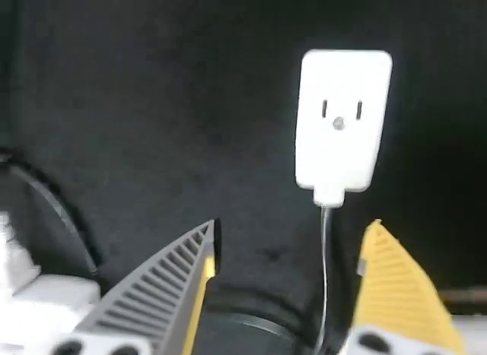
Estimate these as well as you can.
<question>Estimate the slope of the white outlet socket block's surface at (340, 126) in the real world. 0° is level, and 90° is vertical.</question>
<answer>3 degrees</answer>
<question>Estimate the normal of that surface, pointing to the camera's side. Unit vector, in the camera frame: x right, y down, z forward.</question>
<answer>x=-0.21, y=0.22, z=-0.95</answer>
